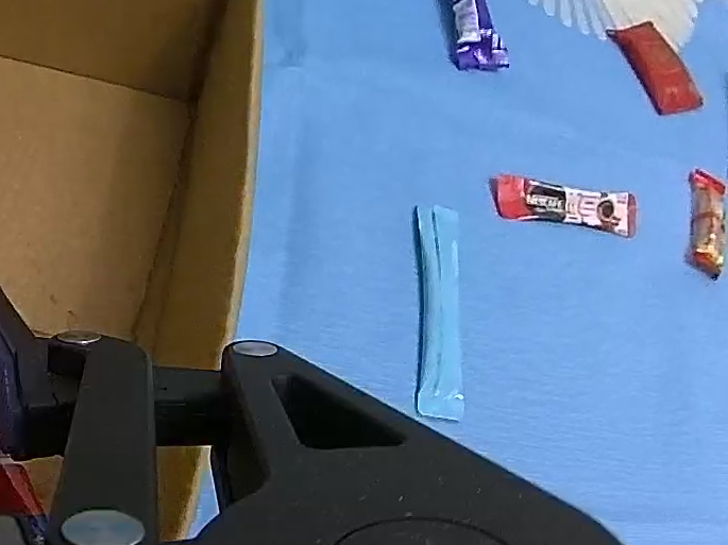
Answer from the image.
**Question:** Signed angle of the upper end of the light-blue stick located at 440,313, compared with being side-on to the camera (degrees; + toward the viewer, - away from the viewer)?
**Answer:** -32

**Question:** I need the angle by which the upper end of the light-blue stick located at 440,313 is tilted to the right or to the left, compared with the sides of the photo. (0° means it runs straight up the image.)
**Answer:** Left by 1°.

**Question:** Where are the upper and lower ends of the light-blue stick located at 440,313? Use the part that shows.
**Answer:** 434,203 and 439,424

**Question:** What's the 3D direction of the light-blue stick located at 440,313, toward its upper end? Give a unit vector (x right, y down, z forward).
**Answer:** (-0.01, -0.83, 0.56)

